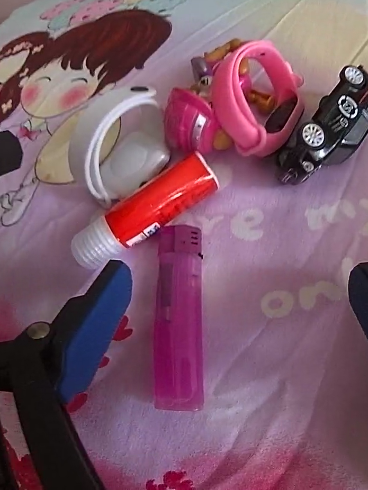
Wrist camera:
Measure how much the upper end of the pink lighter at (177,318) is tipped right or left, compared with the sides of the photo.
right by 1 degree
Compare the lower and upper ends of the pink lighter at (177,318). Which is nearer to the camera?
the lower end
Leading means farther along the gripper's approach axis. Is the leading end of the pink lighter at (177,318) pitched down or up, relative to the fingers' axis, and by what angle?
up by 41 degrees
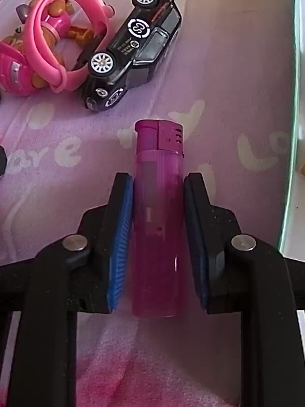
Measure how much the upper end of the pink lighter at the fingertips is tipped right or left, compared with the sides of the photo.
0 degrees
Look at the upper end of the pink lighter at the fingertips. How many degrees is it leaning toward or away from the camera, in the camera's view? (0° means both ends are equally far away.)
away from the camera by 5 degrees
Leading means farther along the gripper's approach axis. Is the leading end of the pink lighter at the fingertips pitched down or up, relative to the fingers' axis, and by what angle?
up by 50 degrees
